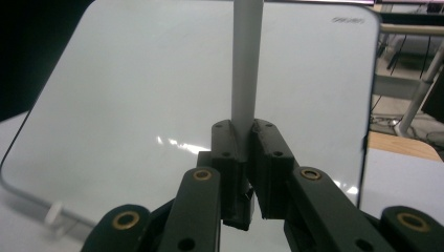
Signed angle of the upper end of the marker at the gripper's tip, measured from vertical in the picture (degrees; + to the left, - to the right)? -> -2
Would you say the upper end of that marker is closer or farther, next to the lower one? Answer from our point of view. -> closer
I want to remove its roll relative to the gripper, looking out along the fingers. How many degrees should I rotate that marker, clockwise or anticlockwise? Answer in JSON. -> {"turn": "none", "degrees": 0}
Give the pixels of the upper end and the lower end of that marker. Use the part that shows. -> (247,0) and (241,159)
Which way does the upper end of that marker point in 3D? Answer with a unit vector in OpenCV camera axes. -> x=0.00, y=-0.93, z=-0.36
